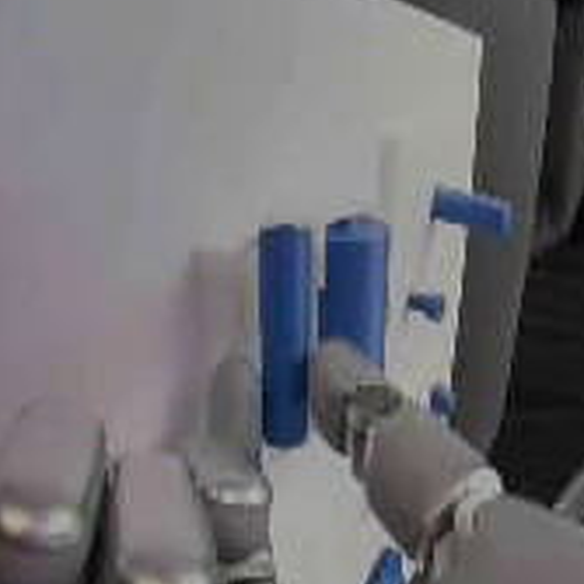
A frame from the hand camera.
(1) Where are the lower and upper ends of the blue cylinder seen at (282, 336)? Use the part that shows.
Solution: (281, 445) and (284, 225)
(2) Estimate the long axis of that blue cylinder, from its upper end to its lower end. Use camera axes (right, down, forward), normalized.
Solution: (-0.02, 0.99, 0.13)
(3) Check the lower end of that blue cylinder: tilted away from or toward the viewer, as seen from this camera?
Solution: Away
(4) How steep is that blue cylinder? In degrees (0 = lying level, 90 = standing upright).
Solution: 4°
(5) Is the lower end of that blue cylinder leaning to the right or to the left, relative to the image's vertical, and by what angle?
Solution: 1° left
